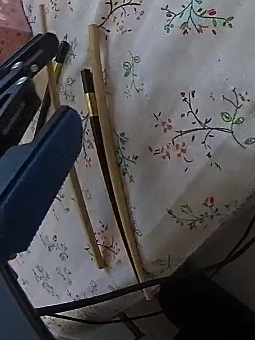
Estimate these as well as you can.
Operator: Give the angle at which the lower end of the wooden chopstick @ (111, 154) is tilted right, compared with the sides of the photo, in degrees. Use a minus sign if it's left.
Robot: 11
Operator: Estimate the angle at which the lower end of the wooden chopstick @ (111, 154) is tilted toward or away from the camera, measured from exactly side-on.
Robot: 0 deg.
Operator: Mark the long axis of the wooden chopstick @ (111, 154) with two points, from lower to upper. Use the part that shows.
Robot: (142, 281) and (92, 23)
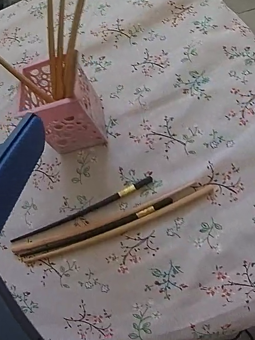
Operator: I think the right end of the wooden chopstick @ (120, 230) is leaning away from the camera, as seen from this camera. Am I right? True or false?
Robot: False.
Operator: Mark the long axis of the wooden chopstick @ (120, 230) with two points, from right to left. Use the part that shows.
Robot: (214, 185) and (22, 261)
